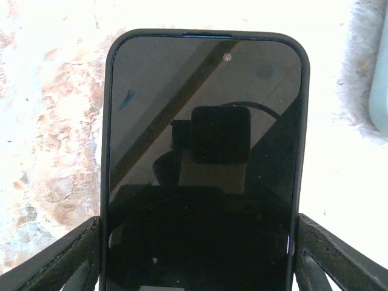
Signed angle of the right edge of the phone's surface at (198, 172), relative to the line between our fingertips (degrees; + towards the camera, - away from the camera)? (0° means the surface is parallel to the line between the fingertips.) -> 2
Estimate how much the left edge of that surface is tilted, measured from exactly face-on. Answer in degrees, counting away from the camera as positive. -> 1
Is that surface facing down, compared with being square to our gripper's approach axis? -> no
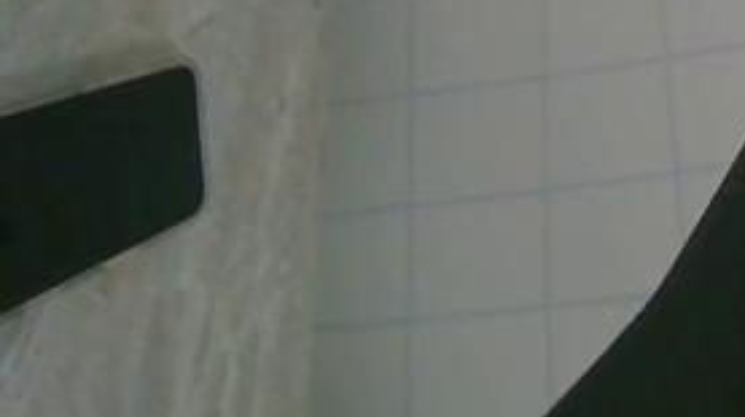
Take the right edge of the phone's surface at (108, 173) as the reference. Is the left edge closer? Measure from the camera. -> yes
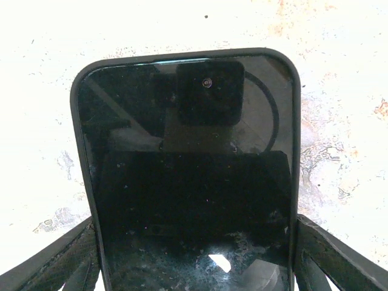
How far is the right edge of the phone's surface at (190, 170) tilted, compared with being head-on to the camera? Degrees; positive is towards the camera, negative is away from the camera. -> 1
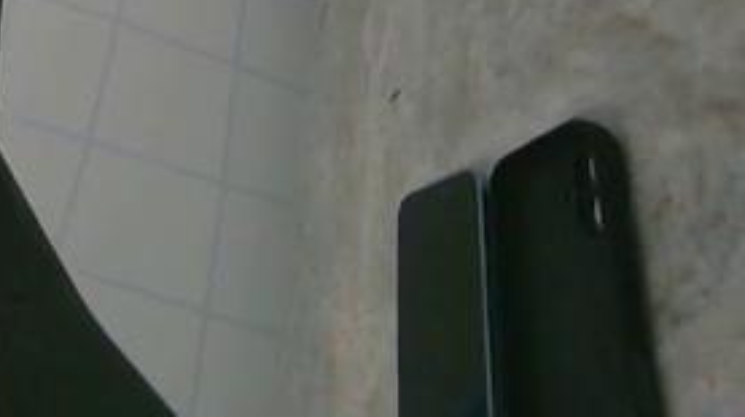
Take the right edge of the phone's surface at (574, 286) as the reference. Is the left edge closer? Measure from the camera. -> no
